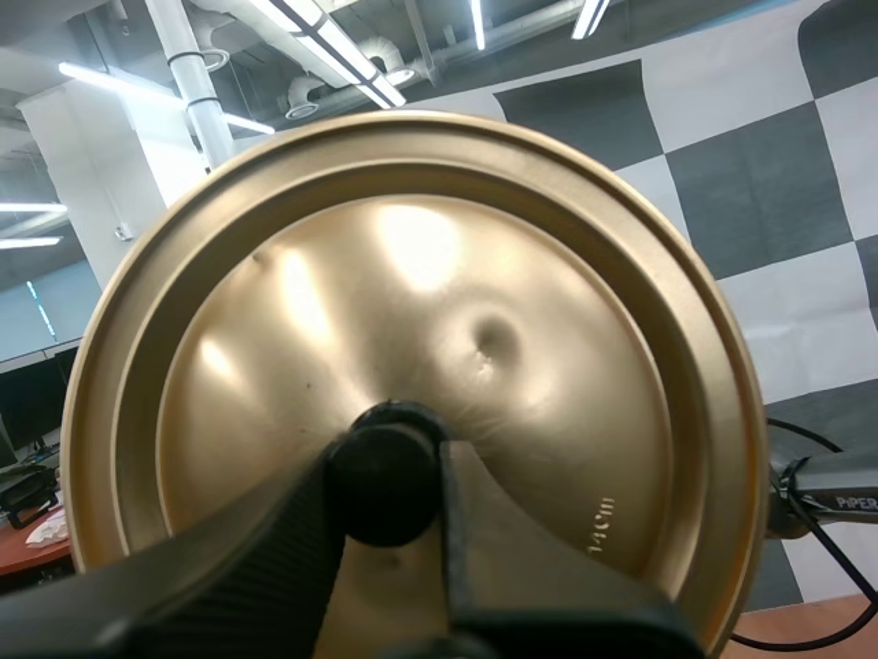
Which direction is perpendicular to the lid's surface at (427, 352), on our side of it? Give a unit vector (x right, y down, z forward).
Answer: (-0.08, -0.06, -1.00)
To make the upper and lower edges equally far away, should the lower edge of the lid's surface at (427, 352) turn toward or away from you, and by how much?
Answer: Turn it away from me by 1 degree
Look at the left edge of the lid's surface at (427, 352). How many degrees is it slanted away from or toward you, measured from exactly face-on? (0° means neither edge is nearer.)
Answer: Away by 6 degrees
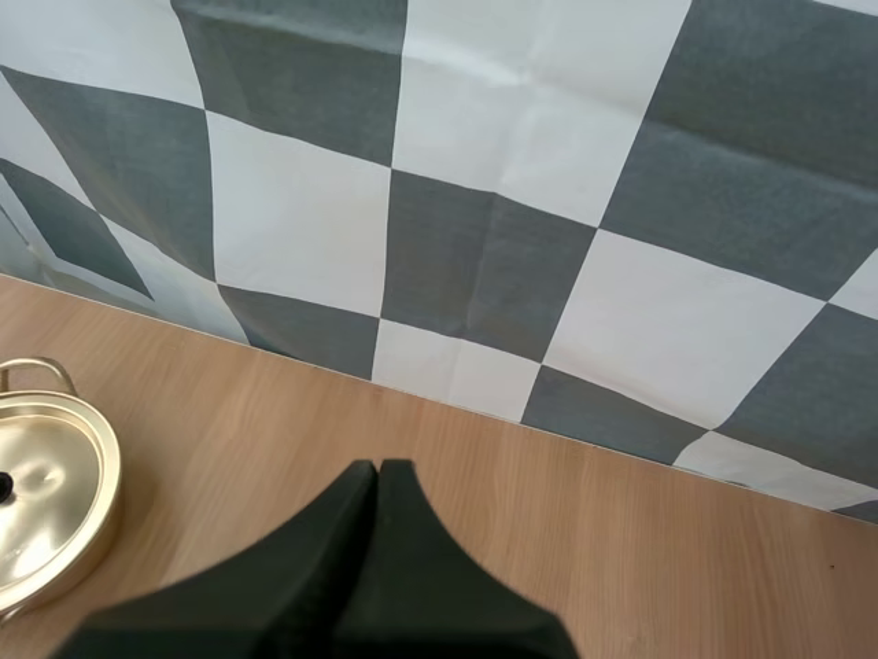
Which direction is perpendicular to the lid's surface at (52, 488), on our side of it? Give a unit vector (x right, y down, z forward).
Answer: (0.10, -0.60, -0.79)
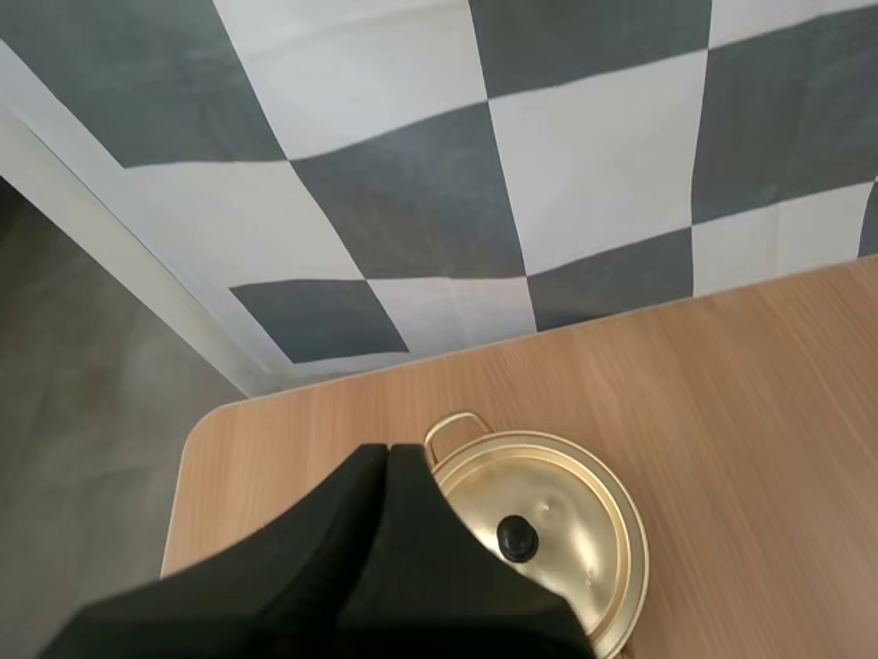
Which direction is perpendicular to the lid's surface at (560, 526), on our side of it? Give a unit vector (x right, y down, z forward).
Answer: (-0.28, -0.55, -0.79)
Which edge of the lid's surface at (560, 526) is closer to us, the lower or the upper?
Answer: Lower
